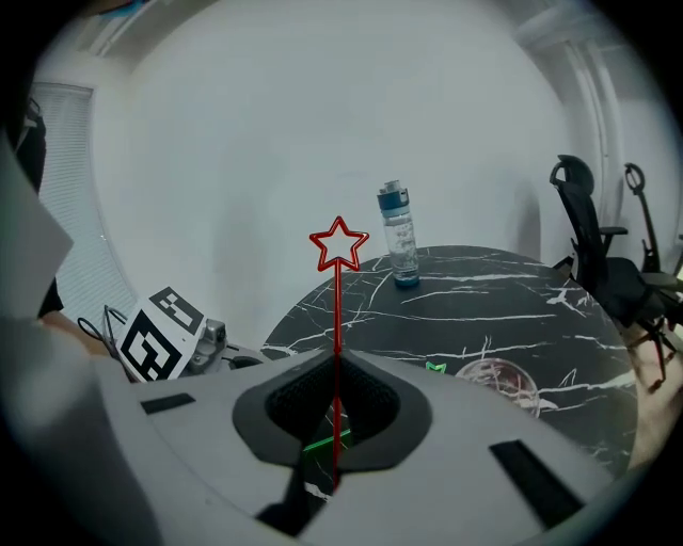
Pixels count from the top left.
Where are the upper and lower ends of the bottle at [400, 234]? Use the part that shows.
[389, 182] and [407, 286]
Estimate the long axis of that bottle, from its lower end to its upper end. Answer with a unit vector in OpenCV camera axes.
x=-0.30, y=-0.85, z=-0.43
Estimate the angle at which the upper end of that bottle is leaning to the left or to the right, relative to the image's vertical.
Left by 10°.
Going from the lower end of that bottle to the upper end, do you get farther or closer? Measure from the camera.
Closer.
